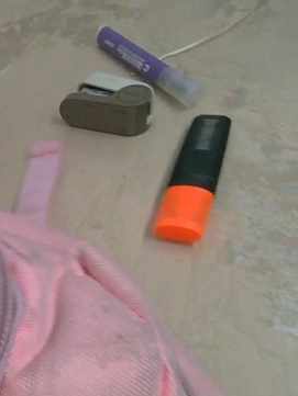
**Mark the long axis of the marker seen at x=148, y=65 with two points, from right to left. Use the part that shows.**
x=200, y=99 and x=97, y=33

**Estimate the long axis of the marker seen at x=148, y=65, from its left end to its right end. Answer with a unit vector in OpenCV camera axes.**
(0.57, 0.61, -0.54)

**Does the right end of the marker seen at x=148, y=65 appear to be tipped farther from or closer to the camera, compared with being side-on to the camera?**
Closer.

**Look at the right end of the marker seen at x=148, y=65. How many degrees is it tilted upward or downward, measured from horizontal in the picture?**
Down by 33 degrees.

